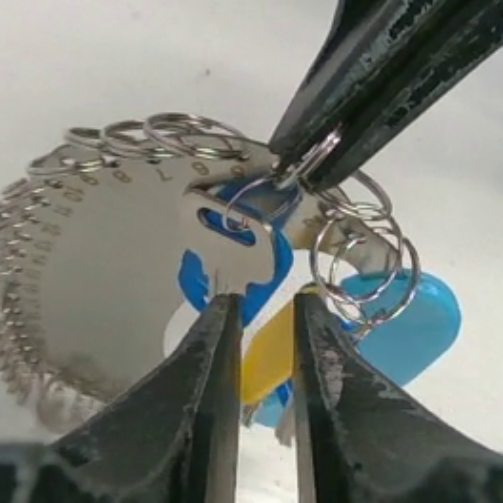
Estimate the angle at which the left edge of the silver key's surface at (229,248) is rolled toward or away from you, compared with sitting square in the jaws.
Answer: away from me by 29°
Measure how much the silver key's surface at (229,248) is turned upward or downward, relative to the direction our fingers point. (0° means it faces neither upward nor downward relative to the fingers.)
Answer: upward by 14°
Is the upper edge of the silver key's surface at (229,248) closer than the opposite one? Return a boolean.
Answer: true
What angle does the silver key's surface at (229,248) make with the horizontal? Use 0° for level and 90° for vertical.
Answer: 81°
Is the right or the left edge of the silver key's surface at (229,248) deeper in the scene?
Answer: the left edge
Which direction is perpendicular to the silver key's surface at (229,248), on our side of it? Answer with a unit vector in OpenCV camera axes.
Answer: (-0.50, 0.56, -0.66)
